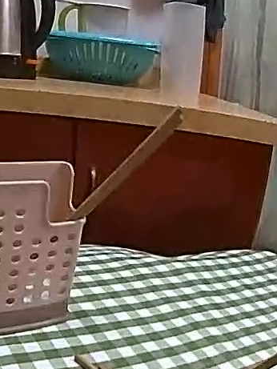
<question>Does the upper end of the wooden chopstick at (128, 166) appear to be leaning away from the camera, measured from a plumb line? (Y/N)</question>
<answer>N</answer>
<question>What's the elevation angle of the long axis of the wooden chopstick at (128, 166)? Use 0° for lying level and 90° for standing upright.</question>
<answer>53 degrees</answer>
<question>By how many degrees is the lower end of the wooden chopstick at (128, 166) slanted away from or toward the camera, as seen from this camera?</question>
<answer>18 degrees away</answer>
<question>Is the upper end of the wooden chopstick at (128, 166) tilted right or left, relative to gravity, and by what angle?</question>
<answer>36 degrees right</answer>
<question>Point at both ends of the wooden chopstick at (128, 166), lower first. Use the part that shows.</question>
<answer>(71, 221) and (182, 110)</answer>
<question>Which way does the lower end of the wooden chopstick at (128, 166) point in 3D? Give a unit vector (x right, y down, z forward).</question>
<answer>[-0.70, 0.65, 0.30]</answer>
